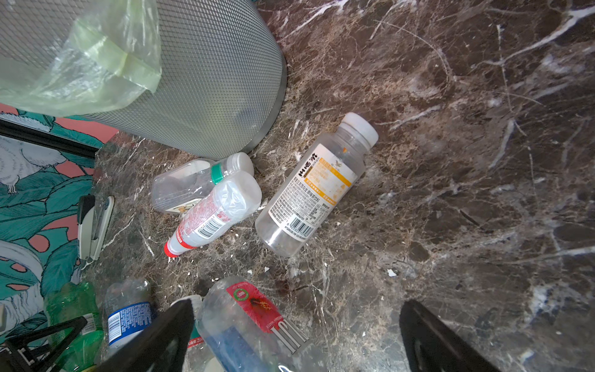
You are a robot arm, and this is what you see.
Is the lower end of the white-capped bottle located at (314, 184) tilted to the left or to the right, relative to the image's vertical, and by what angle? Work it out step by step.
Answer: Ends: lower (267, 246); upper (365, 120)
Result: 38° to the left
